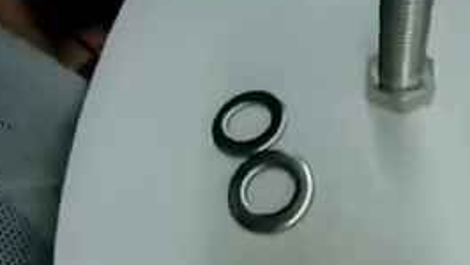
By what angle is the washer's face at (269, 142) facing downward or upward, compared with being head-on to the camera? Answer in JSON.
{"direction": "up", "degrees": 33}

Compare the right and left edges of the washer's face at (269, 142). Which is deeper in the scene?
left

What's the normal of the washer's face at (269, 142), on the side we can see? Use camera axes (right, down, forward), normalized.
(-0.32, -0.55, -0.77)

